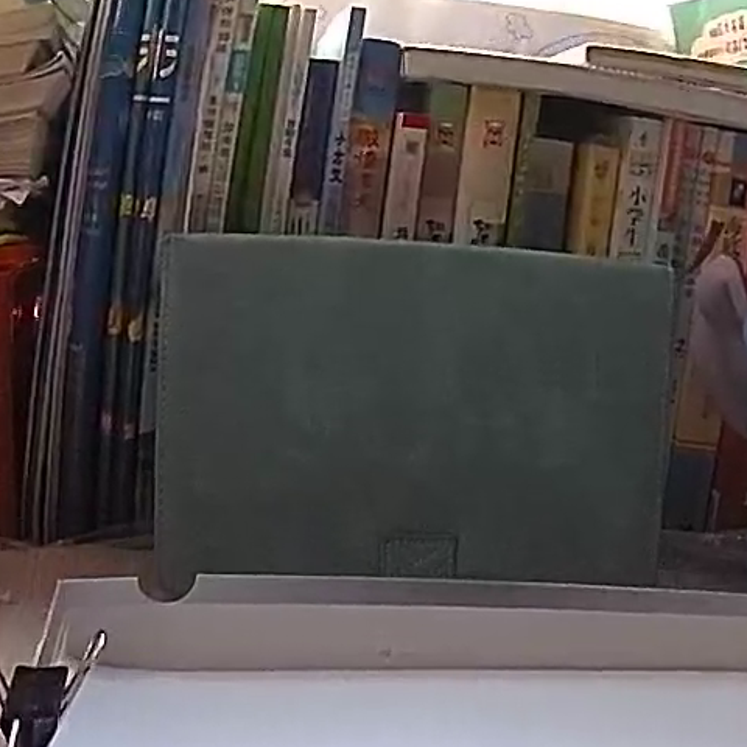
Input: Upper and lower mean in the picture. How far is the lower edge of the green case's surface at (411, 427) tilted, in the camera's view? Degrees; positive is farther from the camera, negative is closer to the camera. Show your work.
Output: Normal (right, down, forward): x=0.16, y=-0.08, z=-0.98
Result: -2
